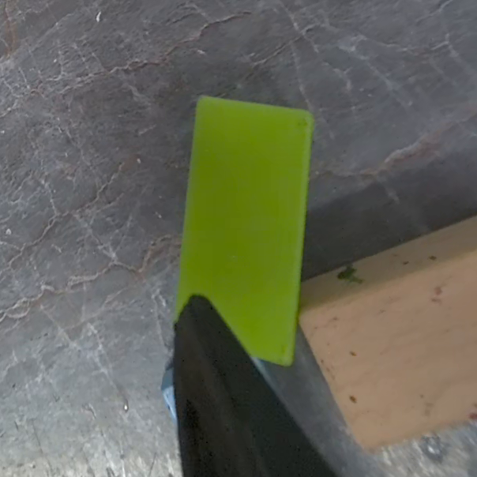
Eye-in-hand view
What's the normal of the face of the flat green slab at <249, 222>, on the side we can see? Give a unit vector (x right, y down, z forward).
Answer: [0.00, 0.11, -0.99]
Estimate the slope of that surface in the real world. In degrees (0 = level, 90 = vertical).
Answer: 2°
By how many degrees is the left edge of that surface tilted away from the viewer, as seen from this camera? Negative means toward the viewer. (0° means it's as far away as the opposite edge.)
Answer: -1
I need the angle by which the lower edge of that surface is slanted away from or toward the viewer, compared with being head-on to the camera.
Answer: 5° away
